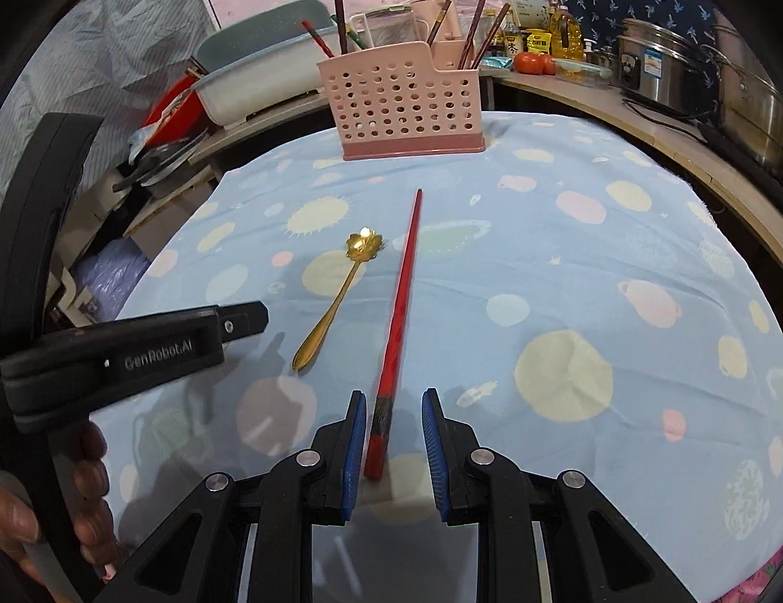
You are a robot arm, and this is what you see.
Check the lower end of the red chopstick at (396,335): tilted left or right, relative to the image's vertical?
left
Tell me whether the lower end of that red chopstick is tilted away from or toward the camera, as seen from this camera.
toward the camera
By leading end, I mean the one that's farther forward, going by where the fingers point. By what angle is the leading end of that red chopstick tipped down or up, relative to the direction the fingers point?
up by 38 deg
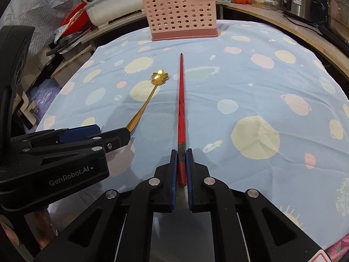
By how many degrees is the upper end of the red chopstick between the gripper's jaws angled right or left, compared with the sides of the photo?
0 deg
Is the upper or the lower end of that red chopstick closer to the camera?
the lower end
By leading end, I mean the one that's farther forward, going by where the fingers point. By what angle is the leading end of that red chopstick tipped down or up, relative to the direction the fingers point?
up by 35 deg
